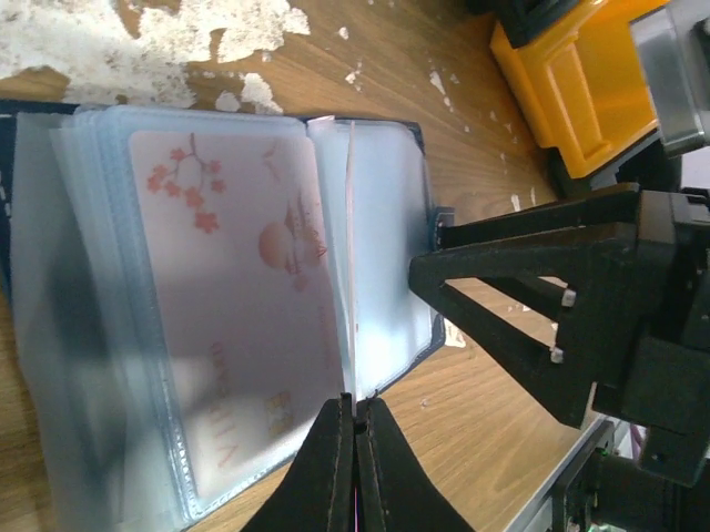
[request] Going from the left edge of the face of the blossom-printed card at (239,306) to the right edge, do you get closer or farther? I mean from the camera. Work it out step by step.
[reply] Normal (right, down, forward): [0.79, -0.03, -0.61]
Result: Farther.
